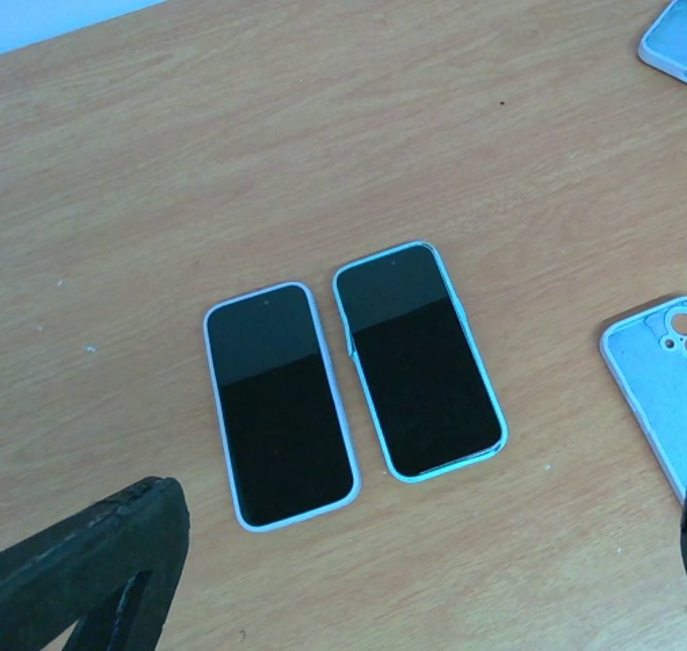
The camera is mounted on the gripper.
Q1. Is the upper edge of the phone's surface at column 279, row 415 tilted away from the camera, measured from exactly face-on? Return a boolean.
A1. true

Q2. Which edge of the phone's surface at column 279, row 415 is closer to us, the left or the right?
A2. right

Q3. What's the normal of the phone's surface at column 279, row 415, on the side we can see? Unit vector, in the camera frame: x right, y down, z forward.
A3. x=-0.21, y=-0.34, z=-0.92

